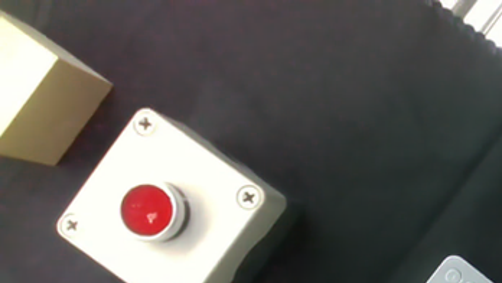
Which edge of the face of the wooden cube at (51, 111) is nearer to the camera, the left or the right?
the left edge
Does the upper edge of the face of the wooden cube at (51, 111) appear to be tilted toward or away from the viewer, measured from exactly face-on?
toward the viewer
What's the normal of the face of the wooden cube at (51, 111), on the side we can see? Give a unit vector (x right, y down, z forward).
x=0.78, y=0.55, z=-0.31
